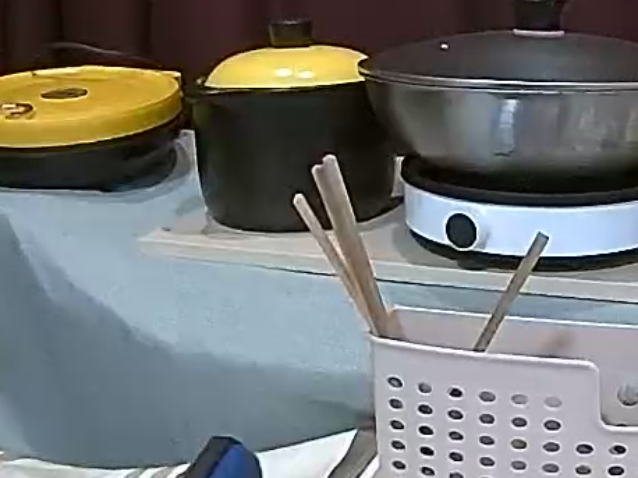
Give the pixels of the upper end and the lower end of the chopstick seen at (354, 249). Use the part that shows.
(320, 157) and (388, 341)
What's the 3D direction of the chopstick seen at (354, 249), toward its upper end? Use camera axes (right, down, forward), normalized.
(-0.35, -0.92, -0.18)
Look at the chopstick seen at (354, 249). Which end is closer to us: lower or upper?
upper
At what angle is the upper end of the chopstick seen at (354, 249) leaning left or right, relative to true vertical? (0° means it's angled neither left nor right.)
left by 18°
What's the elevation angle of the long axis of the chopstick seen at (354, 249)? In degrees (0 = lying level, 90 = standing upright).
71°
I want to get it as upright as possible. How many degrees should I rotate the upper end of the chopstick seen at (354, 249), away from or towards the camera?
turn it towards the camera by 4°
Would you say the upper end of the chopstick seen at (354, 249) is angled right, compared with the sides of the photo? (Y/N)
N
